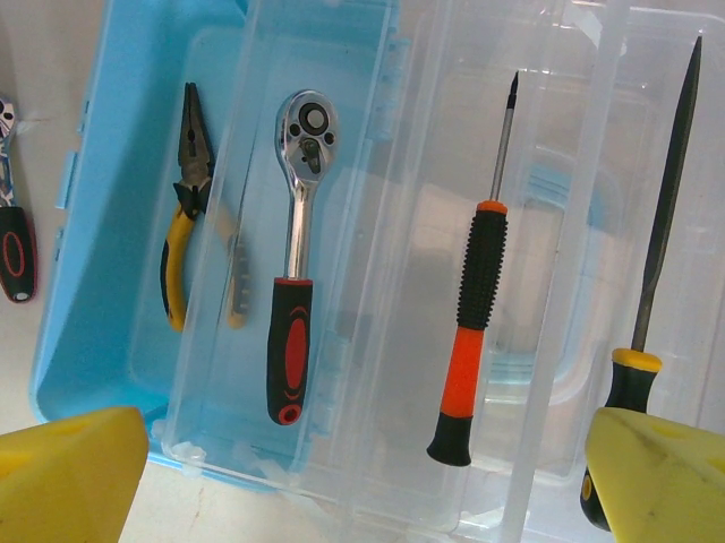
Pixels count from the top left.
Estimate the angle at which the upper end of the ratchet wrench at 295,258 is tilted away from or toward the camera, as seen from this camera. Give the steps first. Ends: upper 310,89; lower 281,424
Axis, lower to upper (right, down, forward): x=0.08, y=-1.00, z=0.00
Result: 1° away.
